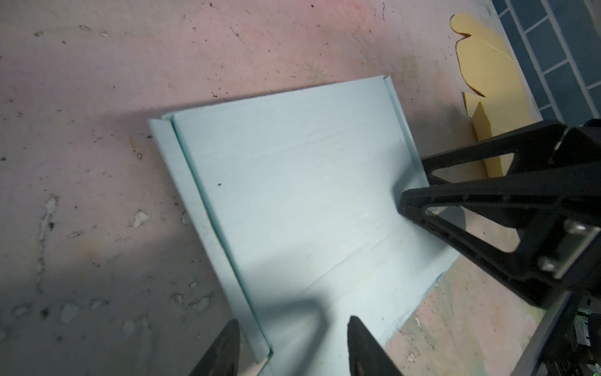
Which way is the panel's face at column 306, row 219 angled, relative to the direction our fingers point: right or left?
right
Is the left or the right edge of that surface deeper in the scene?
the right edge
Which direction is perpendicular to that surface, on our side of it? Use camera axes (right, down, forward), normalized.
(0.46, -0.25, -0.85)
